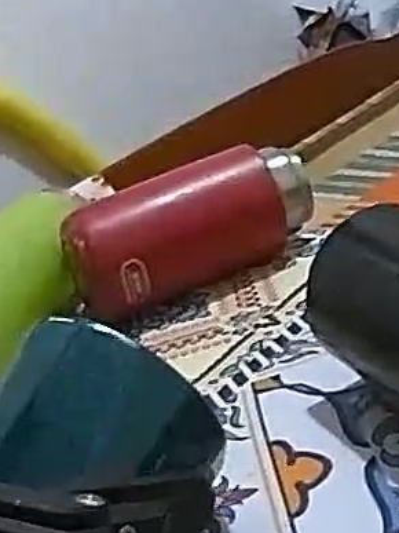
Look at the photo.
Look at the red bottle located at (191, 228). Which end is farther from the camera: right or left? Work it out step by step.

Ends: left (76, 282); right (308, 177)
Axis, right to left (right, down, forward): x=-0.88, y=0.40, z=-0.25
Result: the right end

